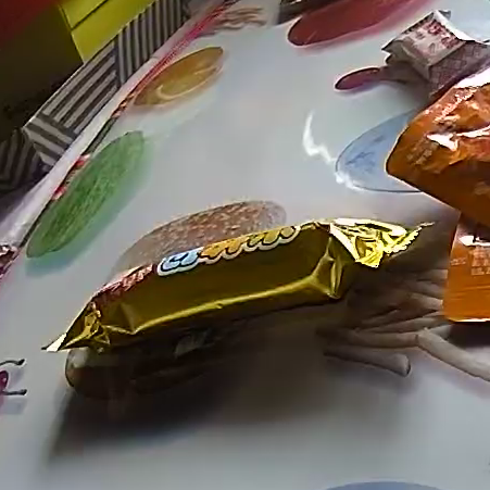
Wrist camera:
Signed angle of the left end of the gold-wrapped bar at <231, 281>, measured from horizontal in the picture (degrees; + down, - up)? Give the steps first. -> Ends: left <45, 336>; right <424, 236>
Result: 15
